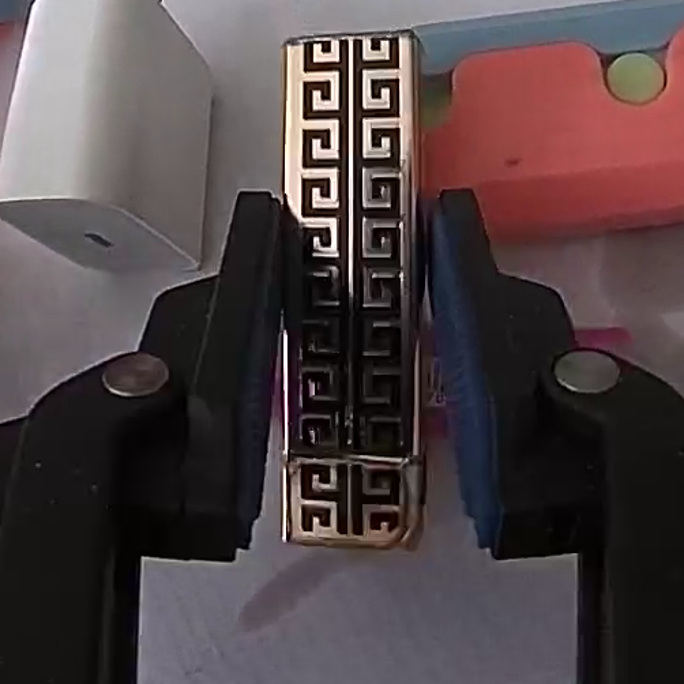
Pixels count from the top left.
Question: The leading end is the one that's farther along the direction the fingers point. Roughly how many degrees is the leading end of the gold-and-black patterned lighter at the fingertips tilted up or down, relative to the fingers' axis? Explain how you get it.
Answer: Ends: upper [344, 32]; lower [354, 547]
Axis, lower to upper (right, down, forward): (-0.02, -1.00, -0.07)
Fingers: (0.00, -0.62, 0.79)
Result: Up by 56 degrees.

